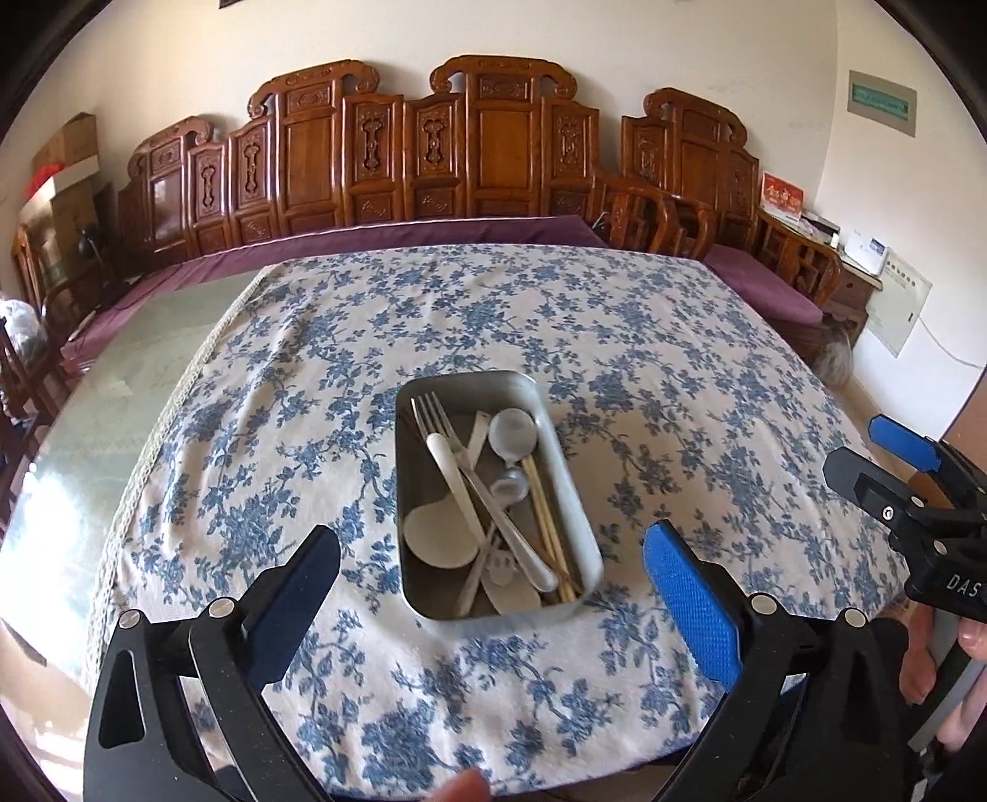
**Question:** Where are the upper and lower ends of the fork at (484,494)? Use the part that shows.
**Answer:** (418,395) and (552,591)

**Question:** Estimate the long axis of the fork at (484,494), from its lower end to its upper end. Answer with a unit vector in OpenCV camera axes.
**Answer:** [-0.55, -0.72, 0.41]

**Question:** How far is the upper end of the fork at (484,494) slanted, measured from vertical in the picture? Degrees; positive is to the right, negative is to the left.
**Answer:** -34

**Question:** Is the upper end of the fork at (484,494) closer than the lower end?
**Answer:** no

